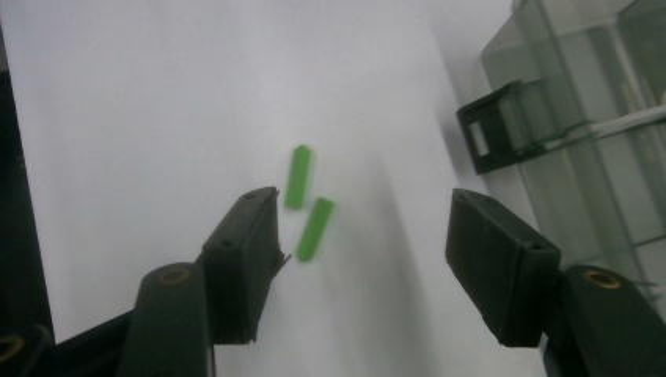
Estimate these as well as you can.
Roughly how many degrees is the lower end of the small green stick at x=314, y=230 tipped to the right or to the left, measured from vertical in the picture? 23° to the left
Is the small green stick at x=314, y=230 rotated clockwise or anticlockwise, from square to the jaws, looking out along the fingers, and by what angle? 24° clockwise
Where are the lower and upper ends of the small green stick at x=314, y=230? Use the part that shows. x=301, y=261 and x=327, y=199
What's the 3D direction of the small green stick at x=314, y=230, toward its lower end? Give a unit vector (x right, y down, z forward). (-0.39, 0.92, -0.10)
